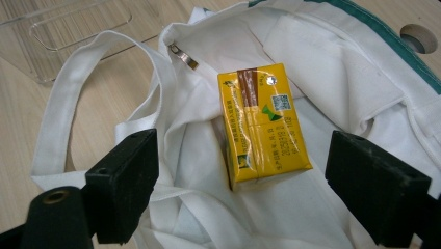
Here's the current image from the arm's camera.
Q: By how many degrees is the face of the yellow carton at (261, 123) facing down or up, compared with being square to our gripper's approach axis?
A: Up by 36°
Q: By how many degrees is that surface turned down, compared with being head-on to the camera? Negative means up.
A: -19
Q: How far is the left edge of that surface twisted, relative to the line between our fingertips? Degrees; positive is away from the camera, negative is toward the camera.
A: 3
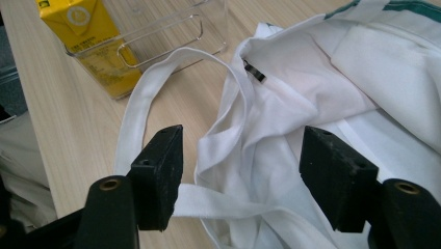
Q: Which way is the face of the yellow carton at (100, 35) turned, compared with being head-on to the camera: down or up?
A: Down
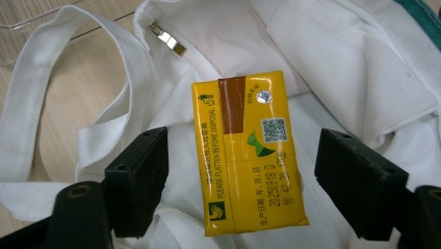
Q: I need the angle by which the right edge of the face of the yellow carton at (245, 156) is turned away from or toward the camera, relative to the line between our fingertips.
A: Toward the camera by 3°
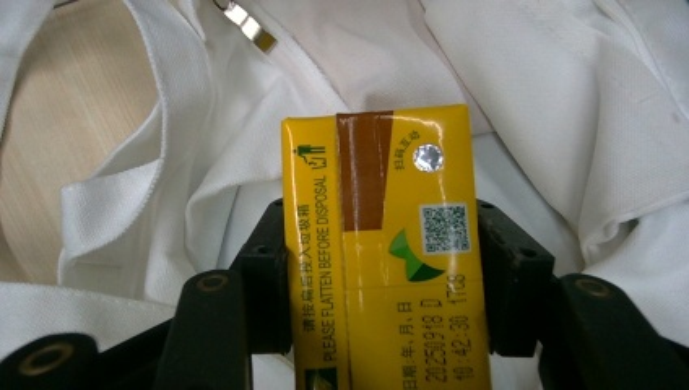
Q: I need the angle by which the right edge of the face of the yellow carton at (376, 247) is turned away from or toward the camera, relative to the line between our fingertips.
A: Toward the camera by 5°
